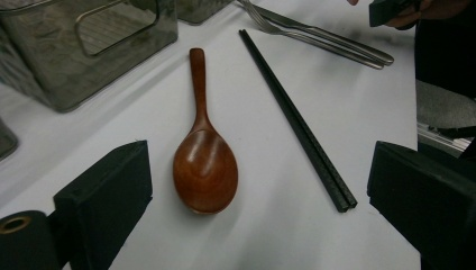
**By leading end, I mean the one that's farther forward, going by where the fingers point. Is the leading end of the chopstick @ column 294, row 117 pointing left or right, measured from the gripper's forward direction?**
left

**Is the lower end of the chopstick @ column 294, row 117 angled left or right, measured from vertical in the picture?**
right

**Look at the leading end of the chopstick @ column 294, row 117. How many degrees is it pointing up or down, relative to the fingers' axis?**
up by 34 deg

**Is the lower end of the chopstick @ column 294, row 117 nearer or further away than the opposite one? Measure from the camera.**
nearer

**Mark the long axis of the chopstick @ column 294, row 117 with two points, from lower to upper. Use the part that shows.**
column 349, row 209 and column 241, row 29

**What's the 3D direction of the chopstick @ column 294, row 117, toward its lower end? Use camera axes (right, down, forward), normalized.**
(0.29, 0.75, -0.60)

